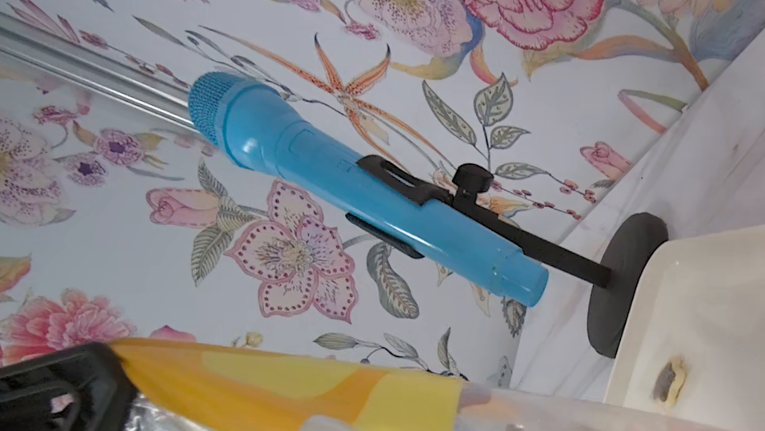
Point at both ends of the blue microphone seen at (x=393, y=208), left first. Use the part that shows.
(x=190, y=89) and (x=542, y=295)
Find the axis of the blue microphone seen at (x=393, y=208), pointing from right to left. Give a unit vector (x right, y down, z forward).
[-0.76, -0.39, 0.52]
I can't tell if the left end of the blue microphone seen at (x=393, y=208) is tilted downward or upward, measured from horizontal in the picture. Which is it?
Up.
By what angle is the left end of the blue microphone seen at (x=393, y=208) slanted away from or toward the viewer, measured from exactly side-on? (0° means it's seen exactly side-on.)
Away by 34 deg.
